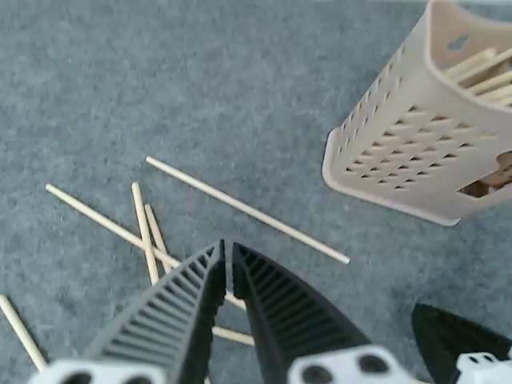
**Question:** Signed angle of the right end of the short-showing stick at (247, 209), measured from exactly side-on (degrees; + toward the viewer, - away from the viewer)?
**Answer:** 0

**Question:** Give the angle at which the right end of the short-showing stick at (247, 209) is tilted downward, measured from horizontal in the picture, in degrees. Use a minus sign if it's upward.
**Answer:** 27

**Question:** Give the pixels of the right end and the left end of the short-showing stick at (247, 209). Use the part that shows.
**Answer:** (349, 261) and (146, 158)

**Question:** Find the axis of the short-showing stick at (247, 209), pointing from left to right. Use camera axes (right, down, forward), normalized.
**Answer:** x=0.89, y=0.45, z=0.00

